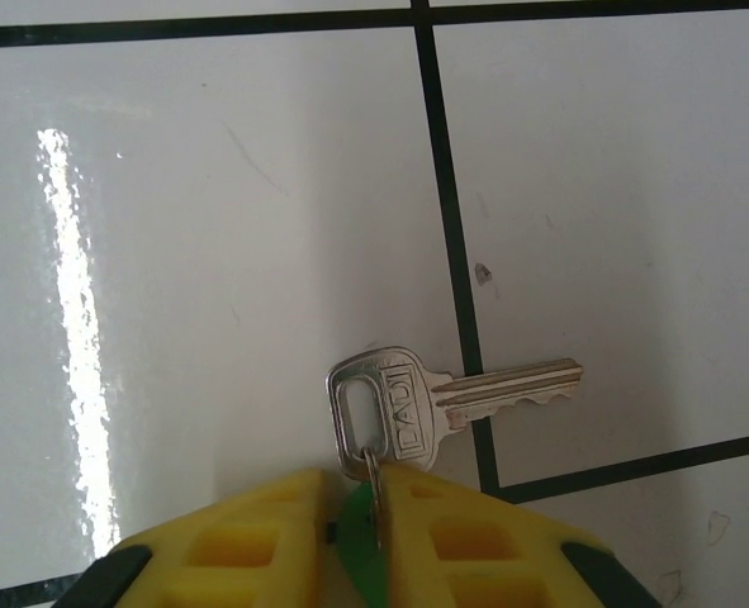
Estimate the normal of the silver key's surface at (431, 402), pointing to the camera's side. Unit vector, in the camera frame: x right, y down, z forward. x=0.19, y=-0.05, z=-0.98
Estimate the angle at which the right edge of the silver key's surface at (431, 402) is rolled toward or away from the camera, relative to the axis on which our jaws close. Away by 8 deg
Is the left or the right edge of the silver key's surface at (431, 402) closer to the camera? Left
